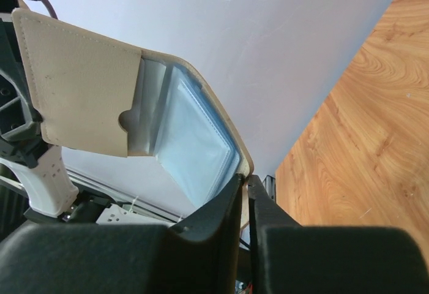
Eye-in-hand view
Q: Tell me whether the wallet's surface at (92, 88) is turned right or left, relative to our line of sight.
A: Left
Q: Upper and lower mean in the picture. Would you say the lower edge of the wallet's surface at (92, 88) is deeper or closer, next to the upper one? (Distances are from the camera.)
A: Deeper
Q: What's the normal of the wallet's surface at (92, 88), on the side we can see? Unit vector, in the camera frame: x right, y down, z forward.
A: x=-0.15, y=0.63, z=-0.76
